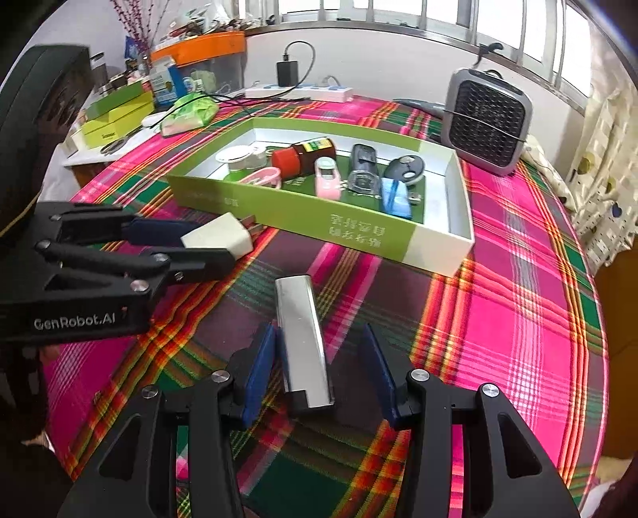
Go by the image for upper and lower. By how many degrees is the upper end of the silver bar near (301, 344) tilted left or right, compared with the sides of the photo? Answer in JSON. {"direction": "left", "degrees": 7}
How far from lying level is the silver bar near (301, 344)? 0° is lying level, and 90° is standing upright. 0°
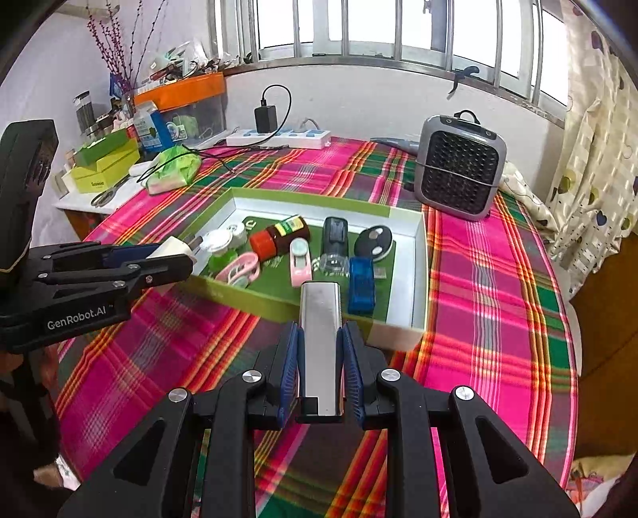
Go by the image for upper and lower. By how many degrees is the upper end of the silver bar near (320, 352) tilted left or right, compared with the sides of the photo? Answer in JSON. {"direction": "left", "degrees": 1}
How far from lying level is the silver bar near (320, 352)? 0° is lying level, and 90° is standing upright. 0°
